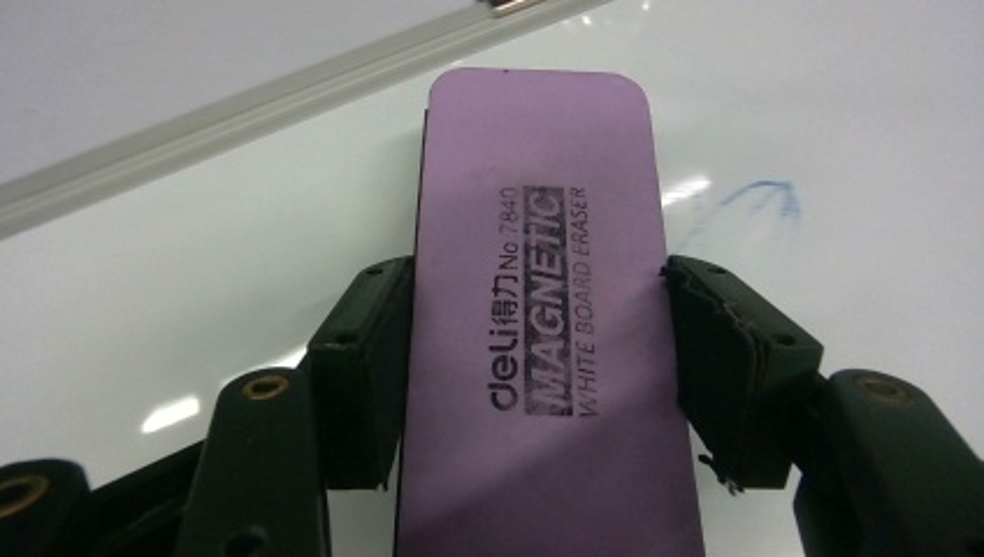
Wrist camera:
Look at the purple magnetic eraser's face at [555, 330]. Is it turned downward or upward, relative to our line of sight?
Up.
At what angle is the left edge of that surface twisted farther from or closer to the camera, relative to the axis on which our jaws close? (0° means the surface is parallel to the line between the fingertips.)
Closer by 2 deg.
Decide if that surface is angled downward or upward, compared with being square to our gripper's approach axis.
Up.
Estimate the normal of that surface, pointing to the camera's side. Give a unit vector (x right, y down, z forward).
[0.04, -0.36, -0.93]
